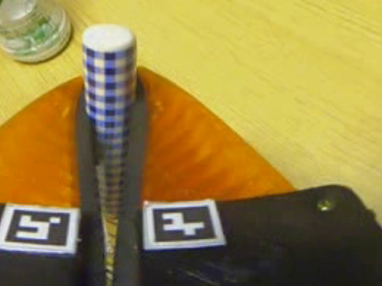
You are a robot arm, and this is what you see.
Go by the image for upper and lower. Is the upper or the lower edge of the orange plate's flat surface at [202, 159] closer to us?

The lower edge

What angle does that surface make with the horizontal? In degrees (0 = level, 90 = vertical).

31°

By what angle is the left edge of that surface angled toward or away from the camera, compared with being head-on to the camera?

2° toward the camera

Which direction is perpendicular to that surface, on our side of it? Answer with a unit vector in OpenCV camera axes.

(0.02, -0.77, -0.64)

